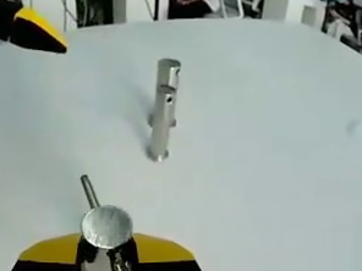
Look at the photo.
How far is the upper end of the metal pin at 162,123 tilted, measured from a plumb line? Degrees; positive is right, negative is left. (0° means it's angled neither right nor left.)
2
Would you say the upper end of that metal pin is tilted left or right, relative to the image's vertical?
right
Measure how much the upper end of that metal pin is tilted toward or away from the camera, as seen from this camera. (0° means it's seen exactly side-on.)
toward by 30 degrees
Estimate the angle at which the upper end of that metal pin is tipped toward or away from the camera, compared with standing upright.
away by 8 degrees
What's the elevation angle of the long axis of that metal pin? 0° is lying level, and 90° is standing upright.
82 degrees
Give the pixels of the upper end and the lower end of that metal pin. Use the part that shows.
168,86 and 155,161
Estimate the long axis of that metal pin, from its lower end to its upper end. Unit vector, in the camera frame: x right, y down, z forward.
(0.19, -0.84, -0.51)
